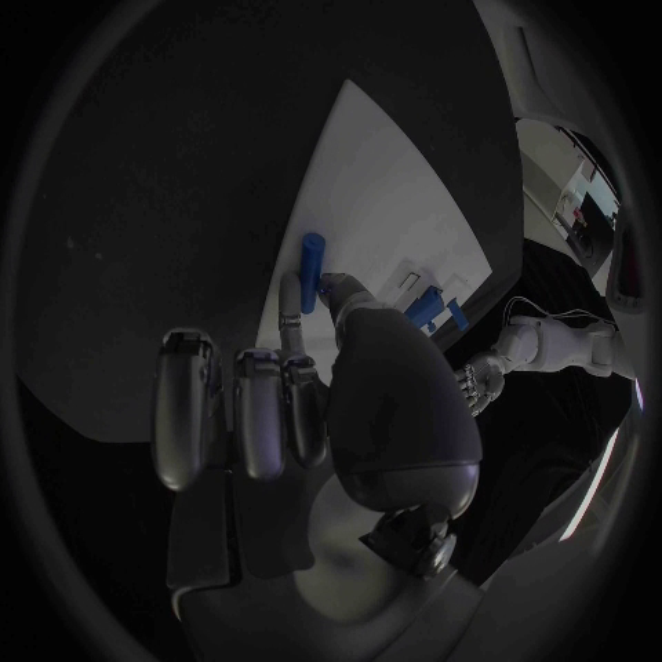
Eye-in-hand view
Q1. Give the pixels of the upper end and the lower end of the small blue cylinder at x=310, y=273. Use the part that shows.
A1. x=315, y=232 and x=306, y=314

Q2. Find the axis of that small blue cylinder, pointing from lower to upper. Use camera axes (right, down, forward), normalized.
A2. x=0.18, y=-0.60, z=-0.78

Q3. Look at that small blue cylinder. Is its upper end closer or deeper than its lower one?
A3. closer

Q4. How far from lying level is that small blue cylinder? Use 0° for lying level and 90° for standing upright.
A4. 1 deg

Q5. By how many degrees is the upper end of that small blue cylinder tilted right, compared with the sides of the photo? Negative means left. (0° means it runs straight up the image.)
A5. 6

